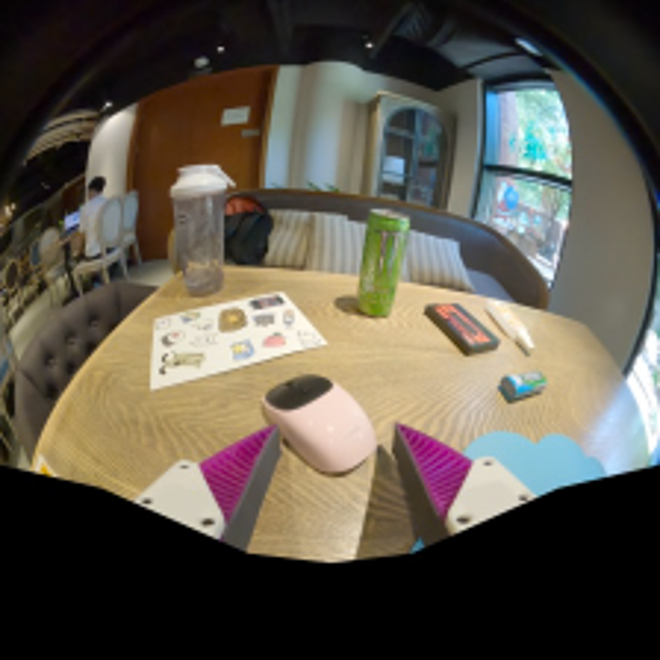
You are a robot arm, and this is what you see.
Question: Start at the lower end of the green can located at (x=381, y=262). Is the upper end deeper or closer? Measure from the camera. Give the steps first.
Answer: Ends: upper (x=390, y=210); lower (x=371, y=314)
Axis, lower to upper (right, down, forward): (0.10, -0.83, -0.55)
Result: Closer.

